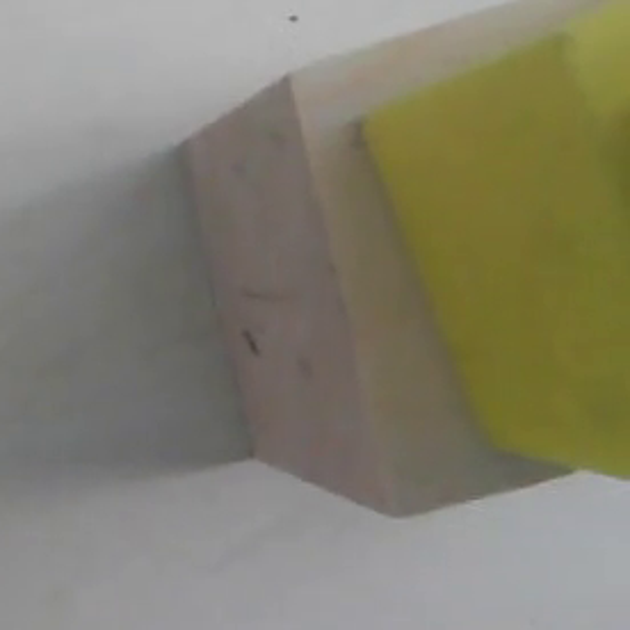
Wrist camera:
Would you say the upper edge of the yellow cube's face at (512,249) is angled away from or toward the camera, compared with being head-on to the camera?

Toward.

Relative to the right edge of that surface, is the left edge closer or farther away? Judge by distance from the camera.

Farther away.

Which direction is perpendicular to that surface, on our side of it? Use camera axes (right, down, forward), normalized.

x=-0.90, y=0.30, z=-0.31

